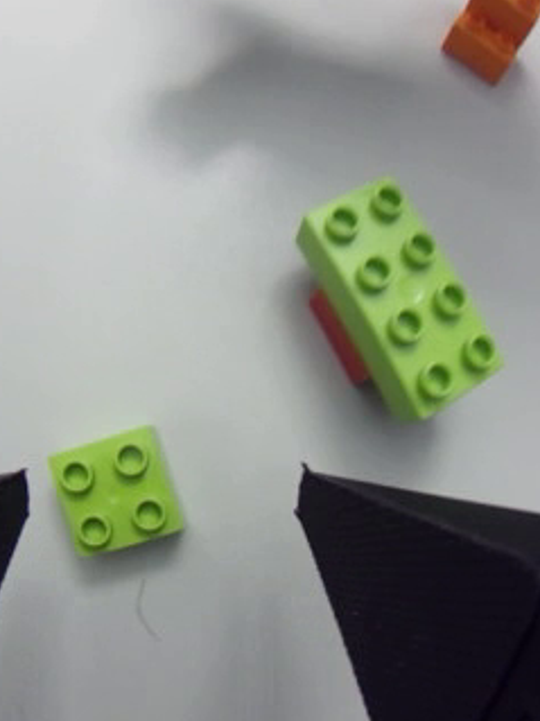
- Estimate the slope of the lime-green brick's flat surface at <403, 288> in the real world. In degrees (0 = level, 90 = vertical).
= 3°
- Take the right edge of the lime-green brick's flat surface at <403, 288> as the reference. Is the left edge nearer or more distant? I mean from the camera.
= Nearer
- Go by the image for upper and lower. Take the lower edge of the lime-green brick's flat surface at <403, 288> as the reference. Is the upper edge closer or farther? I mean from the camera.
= Farther
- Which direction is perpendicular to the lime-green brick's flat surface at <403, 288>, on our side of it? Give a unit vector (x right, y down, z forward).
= (0.12, -0.22, -0.97)
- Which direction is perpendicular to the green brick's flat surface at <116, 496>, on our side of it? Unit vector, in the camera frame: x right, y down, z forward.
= (0.21, -0.19, -0.96)
